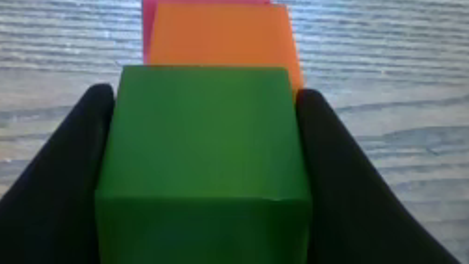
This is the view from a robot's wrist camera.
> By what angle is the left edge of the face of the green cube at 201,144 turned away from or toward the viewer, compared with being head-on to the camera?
1° toward.
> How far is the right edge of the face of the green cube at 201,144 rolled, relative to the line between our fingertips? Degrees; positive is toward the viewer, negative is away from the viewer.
1
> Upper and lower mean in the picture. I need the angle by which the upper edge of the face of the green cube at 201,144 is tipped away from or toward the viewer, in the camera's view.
39° away.
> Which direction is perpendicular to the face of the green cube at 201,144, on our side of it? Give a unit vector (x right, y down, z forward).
(0.04, -0.64, -0.77)
